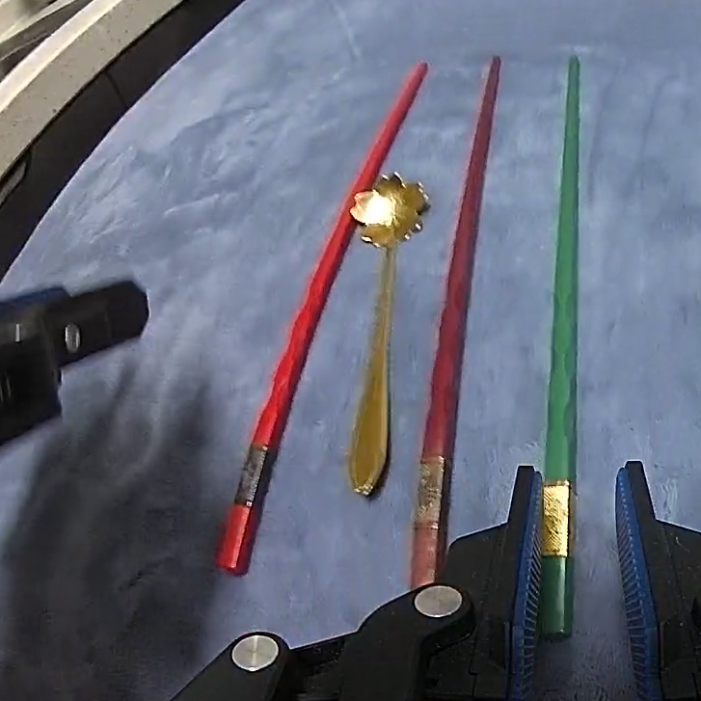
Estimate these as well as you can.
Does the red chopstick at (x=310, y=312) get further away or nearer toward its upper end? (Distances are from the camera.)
Further away.
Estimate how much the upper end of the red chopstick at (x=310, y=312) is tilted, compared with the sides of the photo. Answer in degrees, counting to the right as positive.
21
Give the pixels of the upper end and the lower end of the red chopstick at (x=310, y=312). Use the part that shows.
(x=424, y=62) and (x=231, y=573)
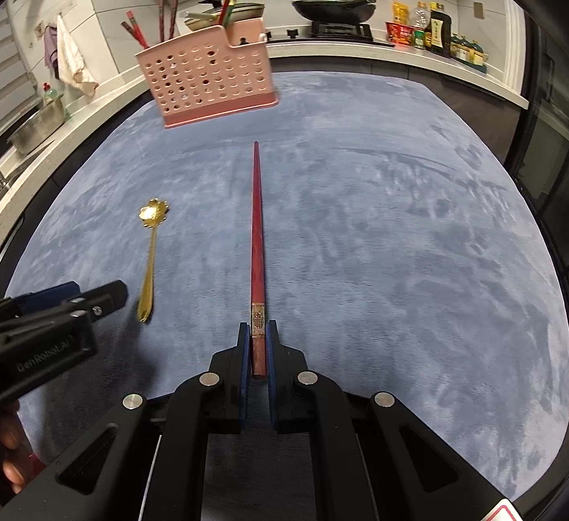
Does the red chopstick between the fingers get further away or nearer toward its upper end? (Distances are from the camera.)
Further away.
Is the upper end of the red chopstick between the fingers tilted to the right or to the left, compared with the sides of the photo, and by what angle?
To the left by 1°.
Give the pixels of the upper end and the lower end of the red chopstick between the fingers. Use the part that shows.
(x=256, y=141) and (x=259, y=378)
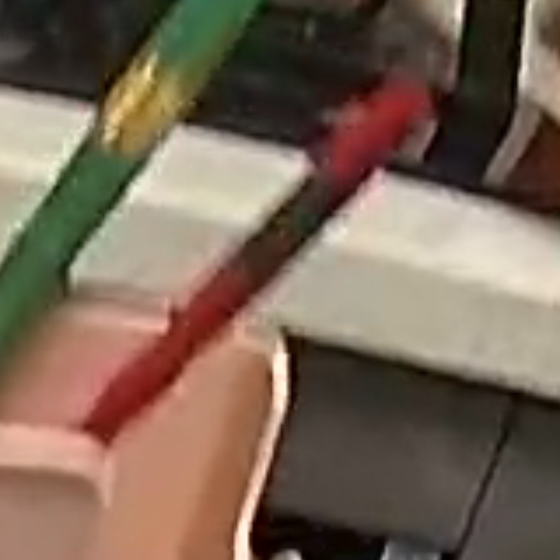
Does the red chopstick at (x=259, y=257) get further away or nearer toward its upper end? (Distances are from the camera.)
Nearer.
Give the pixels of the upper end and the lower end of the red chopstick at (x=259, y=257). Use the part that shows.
(x=427, y=78) and (x=91, y=440)
